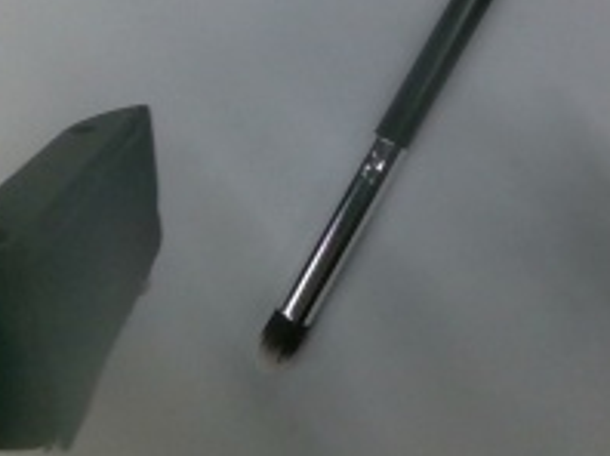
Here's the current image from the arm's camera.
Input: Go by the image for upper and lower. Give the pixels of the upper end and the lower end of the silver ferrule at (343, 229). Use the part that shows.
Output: (390, 141) and (293, 321)
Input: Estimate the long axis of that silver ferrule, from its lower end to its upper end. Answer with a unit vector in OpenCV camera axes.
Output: (0.46, -0.85, -0.25)
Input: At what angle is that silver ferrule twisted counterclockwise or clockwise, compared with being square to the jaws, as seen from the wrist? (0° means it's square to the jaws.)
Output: clockwise by 28 deg
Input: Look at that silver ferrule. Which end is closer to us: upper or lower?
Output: the upper end
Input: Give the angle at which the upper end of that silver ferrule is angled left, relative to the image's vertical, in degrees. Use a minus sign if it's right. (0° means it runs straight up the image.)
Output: -28
